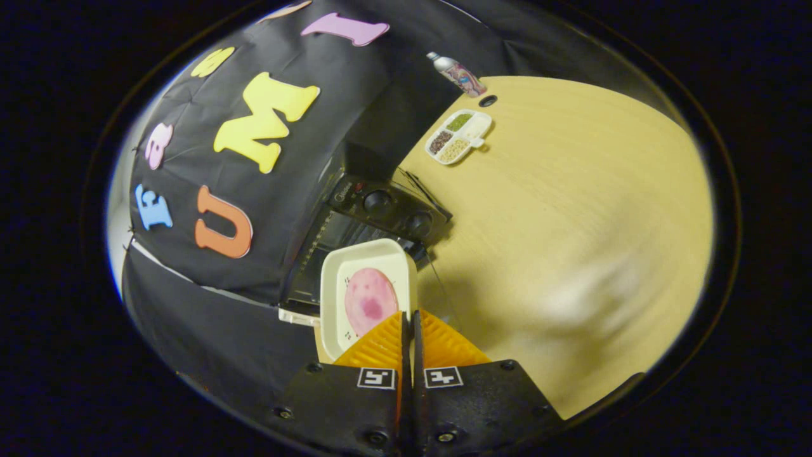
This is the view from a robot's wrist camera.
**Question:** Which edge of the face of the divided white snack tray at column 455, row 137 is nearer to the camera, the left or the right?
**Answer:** the right edge

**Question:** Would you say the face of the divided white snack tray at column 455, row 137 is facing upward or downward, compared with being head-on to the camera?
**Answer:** up

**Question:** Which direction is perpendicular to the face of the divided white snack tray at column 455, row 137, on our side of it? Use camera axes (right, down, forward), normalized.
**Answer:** [-0.74, -0.32, -0.58]

